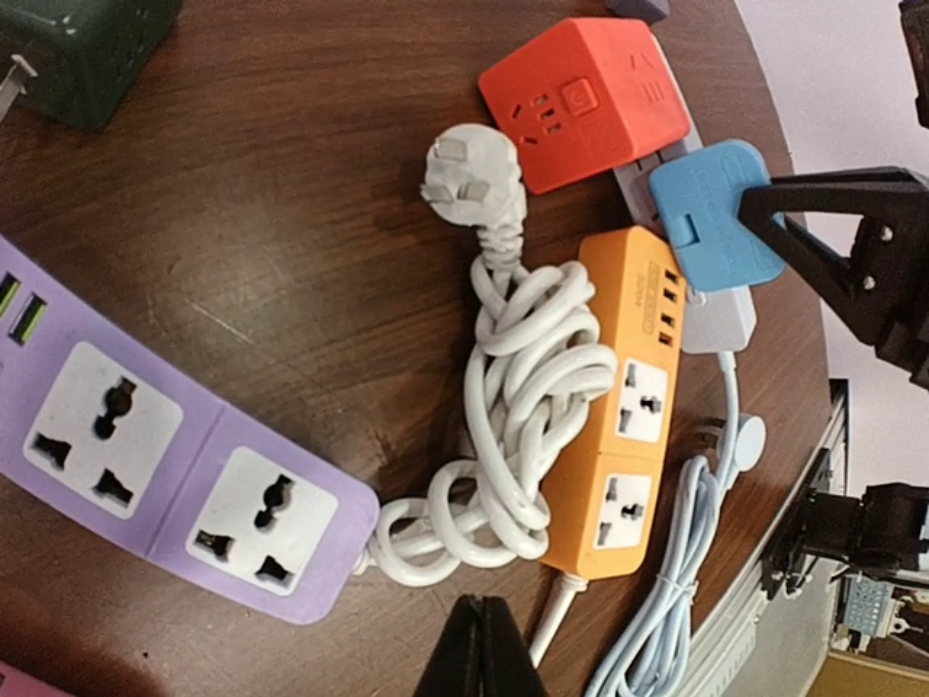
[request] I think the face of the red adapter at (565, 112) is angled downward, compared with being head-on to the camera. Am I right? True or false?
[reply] true
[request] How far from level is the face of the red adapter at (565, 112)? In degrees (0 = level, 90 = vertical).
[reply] 81°
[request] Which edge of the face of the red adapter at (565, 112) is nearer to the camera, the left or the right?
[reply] right
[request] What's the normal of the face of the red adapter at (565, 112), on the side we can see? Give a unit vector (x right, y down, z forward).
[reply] (-0.62, 0.50, -0.60)
